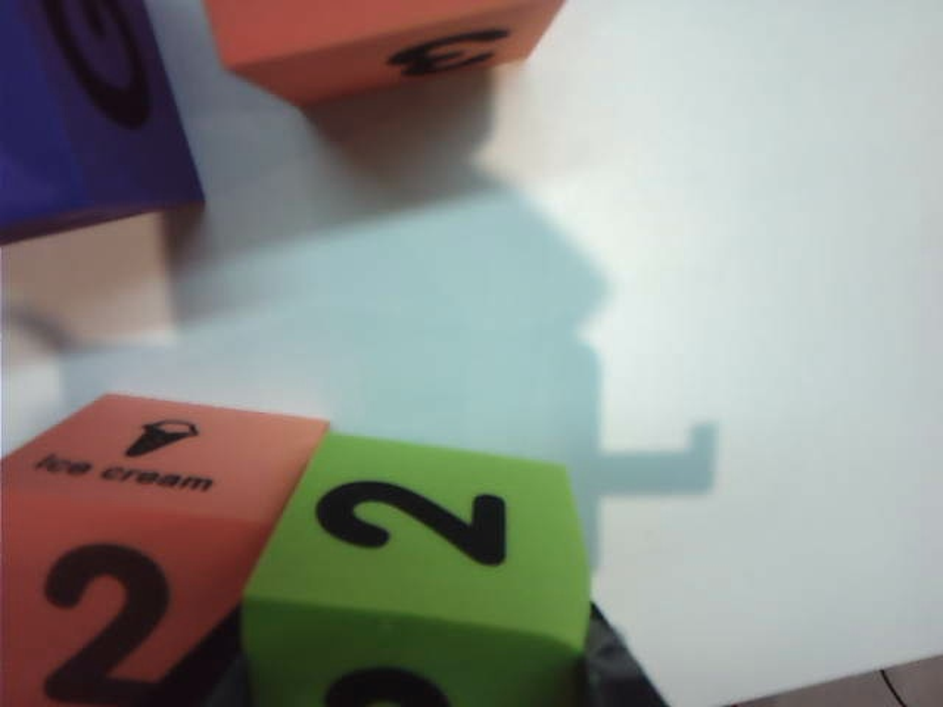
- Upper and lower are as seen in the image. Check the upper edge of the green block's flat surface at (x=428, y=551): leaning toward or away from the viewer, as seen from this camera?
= Away from the viewer
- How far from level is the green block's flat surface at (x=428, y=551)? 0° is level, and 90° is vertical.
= 89°
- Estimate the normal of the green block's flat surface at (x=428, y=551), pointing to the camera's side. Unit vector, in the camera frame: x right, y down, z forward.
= x=0.14, y=-0.96, z=-0.25
